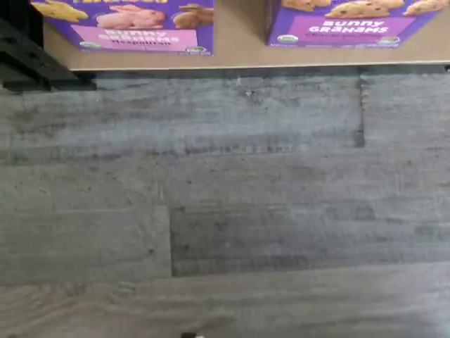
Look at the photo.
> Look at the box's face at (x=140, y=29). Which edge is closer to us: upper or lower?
Upper.
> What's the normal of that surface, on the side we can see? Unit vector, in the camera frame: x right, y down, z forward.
(-0.01, 1.00, -0.01)
